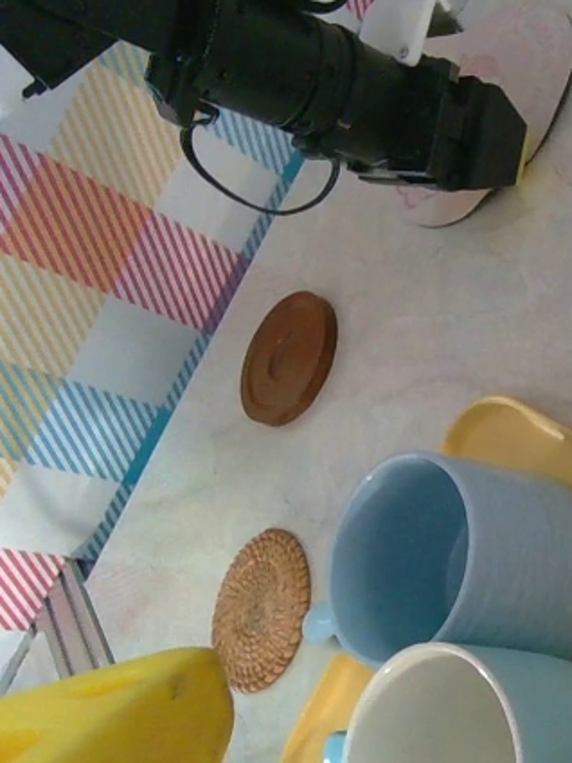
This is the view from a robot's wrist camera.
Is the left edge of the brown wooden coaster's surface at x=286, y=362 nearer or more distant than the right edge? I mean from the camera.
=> more distant
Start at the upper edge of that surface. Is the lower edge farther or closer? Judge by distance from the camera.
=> closer
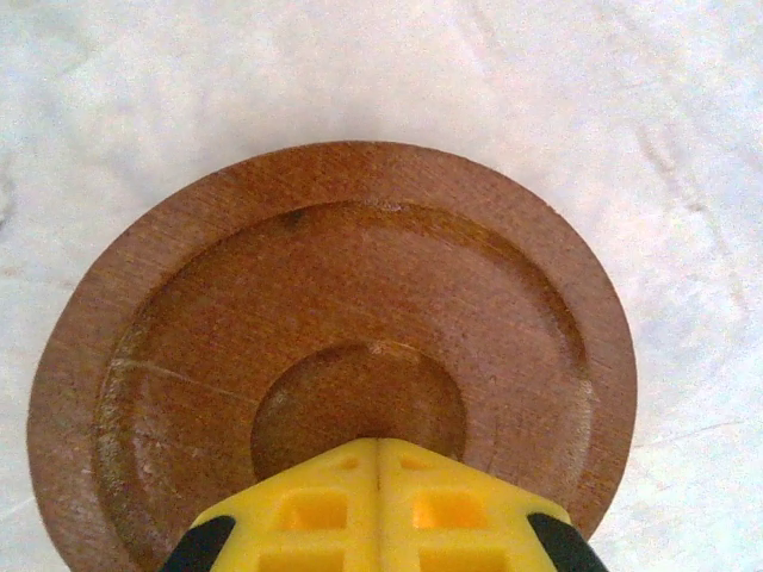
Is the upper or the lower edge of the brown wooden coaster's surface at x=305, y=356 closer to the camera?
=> the upper edge
